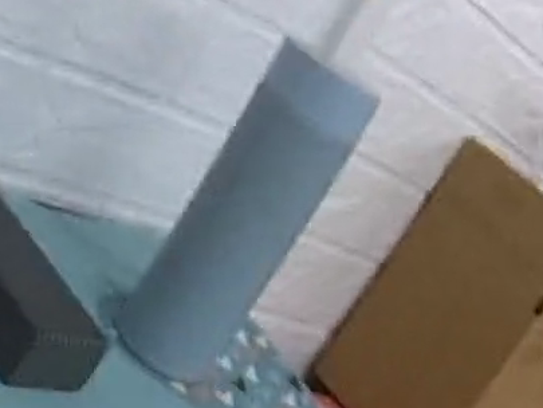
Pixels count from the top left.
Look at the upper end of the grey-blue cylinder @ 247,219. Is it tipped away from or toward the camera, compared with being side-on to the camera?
toward
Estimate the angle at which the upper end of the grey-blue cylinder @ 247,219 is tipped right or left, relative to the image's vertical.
right by 31 degrees
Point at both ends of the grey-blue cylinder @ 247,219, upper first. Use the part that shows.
334,67 and 152,368
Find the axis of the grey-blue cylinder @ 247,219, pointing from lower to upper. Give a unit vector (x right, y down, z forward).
[0.53, -0.82, -0.22]
